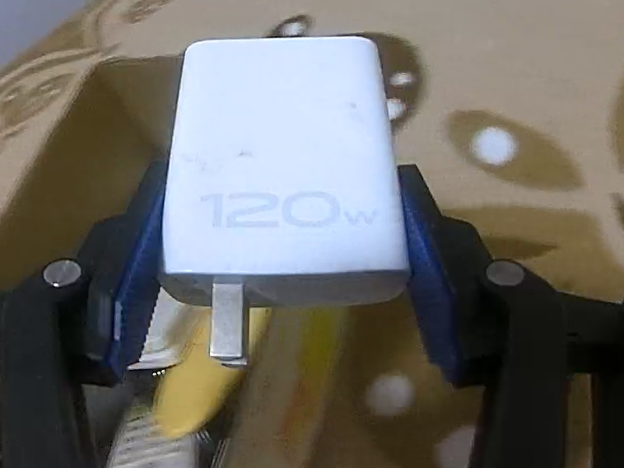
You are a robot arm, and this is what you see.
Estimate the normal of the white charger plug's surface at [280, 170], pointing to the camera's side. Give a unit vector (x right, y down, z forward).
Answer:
x=0.05, y=-0.27, z=-0.96
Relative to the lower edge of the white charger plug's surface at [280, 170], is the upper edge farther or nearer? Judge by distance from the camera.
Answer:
farther
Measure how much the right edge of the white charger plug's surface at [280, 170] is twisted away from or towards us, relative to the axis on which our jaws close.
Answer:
towards us by 1 degree
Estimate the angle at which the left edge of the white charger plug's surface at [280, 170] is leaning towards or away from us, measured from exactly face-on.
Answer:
0 degrees
